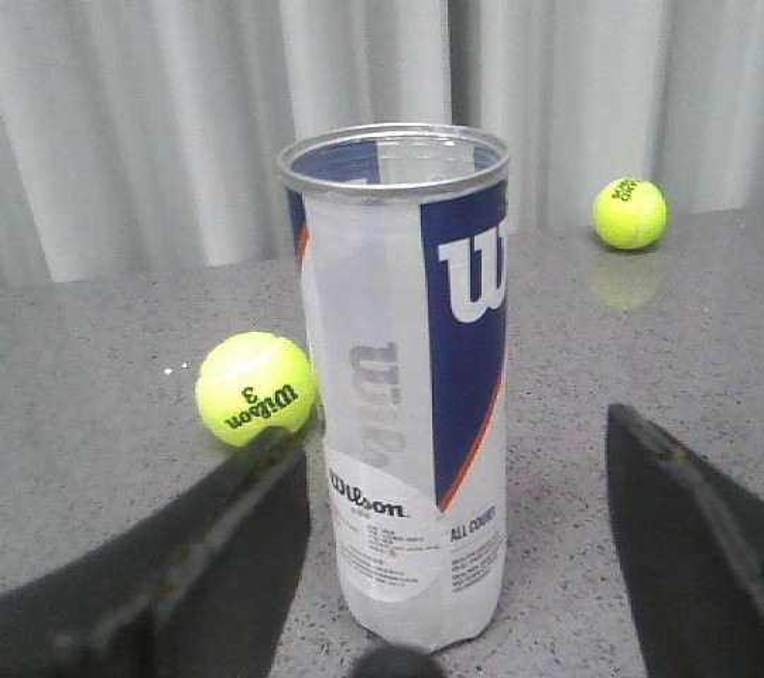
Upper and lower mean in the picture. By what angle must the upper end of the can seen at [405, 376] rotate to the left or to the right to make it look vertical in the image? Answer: Turn it 3 degrees to the right.
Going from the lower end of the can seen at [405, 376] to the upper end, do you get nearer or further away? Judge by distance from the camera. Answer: Nearer.
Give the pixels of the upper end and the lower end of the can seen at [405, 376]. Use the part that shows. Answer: [391, 124] and [419, 650]
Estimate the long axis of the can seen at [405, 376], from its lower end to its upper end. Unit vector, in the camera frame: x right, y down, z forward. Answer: (-0.06, -0.86, -0.51)
